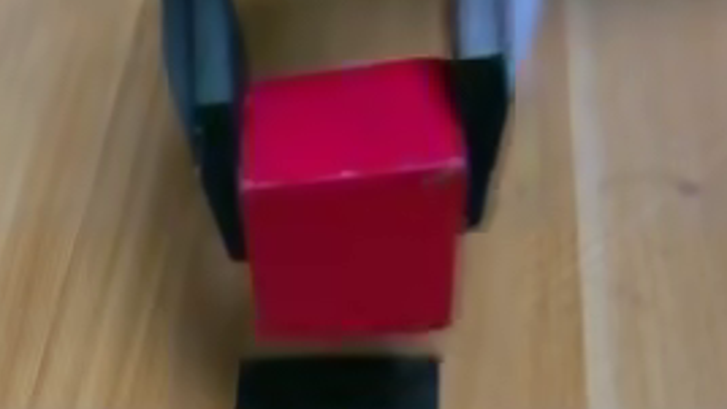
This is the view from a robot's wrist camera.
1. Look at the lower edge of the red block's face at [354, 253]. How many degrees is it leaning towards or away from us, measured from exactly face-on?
away from us by 39 degrees
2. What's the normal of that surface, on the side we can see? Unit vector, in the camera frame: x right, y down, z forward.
[0.01, 0.60, -0.80]
